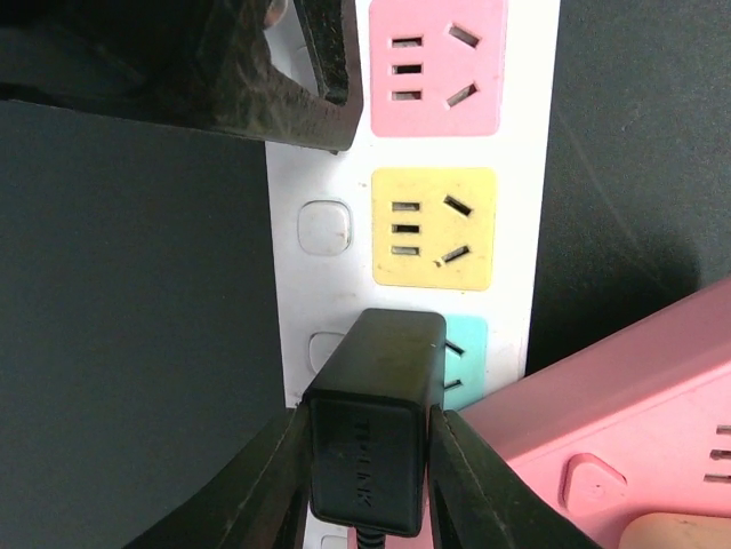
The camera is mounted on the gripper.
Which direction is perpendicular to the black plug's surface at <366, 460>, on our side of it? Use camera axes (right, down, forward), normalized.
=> (-0.21, 0.30, -0.93)
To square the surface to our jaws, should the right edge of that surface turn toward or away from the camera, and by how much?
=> turn it away from the camera by 11°
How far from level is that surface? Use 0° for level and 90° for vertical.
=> 2°
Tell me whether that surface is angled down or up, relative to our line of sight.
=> down
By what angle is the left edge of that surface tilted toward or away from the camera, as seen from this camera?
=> away by 16°
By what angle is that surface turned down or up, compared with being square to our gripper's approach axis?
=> up by 7°
